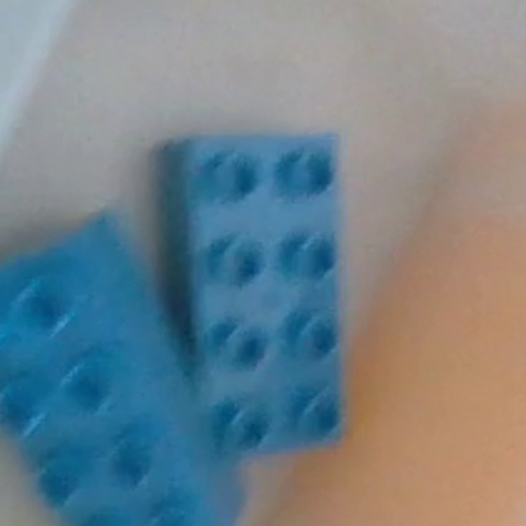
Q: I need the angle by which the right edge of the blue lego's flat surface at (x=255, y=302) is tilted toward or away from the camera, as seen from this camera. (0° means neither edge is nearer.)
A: 23 deg away
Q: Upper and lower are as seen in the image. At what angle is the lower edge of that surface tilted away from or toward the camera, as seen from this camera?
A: 6 deg away
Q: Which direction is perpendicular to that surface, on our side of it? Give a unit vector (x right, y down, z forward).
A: x=0.40, y=0.05, z=-0.92
